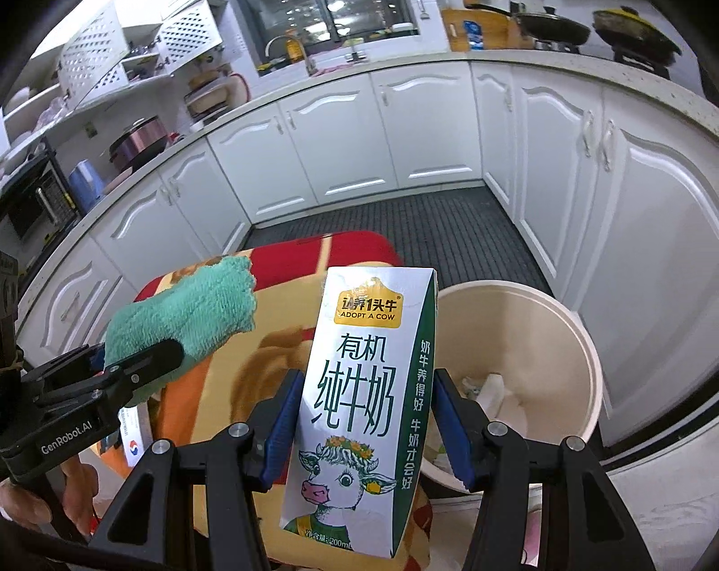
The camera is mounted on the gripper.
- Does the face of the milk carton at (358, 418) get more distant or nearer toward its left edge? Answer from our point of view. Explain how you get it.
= Normal (right, down, forward): [-0.19, -0.42, -0.89]
Result: More distant.
